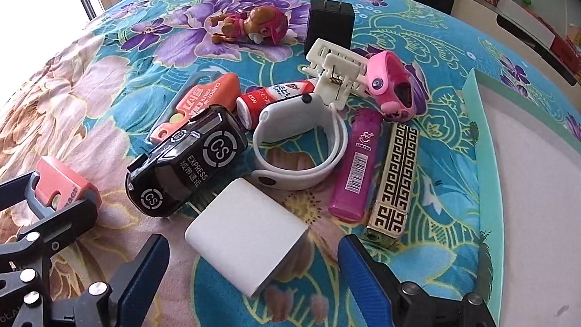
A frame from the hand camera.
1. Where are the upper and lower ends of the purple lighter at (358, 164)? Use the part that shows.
(369, 108) and (342, 220)
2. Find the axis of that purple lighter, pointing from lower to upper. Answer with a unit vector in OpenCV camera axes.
[0.35, -0.78, 0.52]
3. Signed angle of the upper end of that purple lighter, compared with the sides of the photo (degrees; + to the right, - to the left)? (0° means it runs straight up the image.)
14
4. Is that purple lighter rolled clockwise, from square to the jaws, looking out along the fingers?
yes
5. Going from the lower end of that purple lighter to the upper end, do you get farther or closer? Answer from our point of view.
farther
